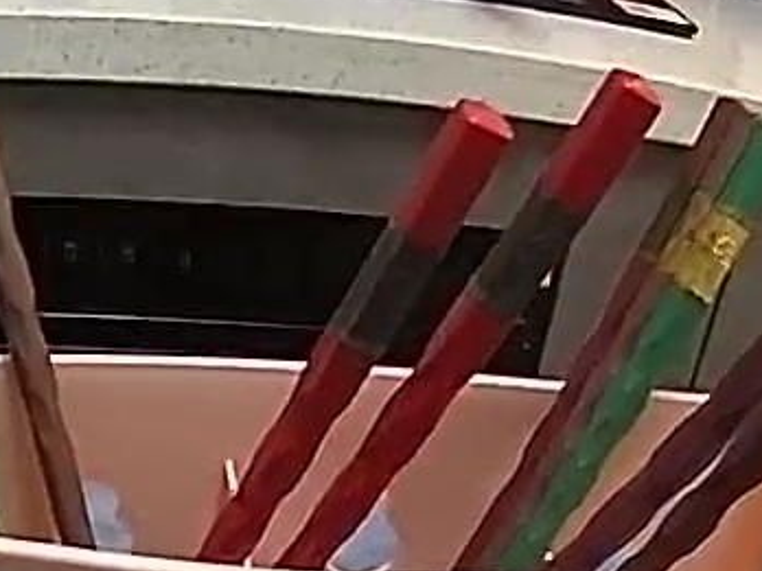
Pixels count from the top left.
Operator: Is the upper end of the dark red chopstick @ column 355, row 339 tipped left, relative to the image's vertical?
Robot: no
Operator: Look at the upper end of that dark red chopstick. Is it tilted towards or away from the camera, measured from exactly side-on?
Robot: towards
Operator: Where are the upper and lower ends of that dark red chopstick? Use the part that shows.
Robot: column 493, row 110 and column 210, row 568
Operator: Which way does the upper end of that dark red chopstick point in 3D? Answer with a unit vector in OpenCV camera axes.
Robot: [0.47, -0.76, -0.45]
